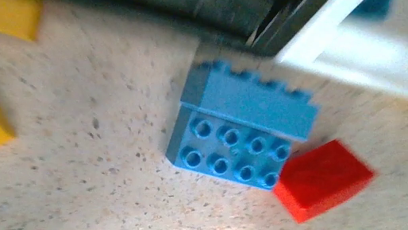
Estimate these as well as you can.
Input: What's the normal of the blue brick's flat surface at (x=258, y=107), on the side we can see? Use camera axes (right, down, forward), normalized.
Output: x=0.35, y=0.11, z=-0.93
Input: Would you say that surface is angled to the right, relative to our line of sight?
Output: yes
